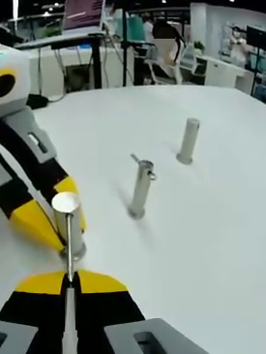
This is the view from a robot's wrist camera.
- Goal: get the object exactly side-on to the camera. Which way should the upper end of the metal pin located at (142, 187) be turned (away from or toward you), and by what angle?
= Turn it 41° away from me
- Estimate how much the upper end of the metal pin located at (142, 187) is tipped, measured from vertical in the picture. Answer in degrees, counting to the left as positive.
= -13
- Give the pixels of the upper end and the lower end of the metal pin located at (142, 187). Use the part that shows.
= (148, 157) and (134, 218)
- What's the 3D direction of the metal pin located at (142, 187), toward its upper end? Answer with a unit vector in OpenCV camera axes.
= [0.13, -0.78, -0.61]
